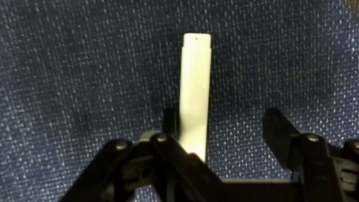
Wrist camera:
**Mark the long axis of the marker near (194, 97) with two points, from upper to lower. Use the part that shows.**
(197, 33) and (191, 161)

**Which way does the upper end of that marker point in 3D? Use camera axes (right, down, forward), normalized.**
x=0.03, y=-0.96, z=-0.28

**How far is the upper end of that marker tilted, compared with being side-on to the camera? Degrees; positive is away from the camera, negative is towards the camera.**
-16

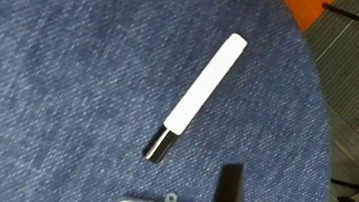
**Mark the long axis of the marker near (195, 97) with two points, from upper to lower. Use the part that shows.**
(240, 35) and (148, 160)

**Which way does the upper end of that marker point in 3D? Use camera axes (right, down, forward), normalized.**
x=0.59, y=-0.81, z=-0.06

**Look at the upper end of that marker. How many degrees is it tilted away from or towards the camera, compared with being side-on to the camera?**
towards by 2°

